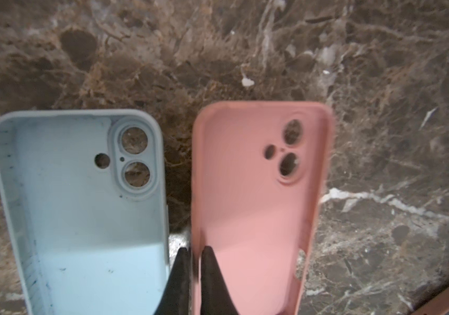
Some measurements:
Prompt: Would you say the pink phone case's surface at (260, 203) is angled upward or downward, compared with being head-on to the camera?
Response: Down

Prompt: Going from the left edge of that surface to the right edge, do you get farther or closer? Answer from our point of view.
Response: Farther

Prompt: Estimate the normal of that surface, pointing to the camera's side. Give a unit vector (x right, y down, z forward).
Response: [0.36, 0.20, -0.91]

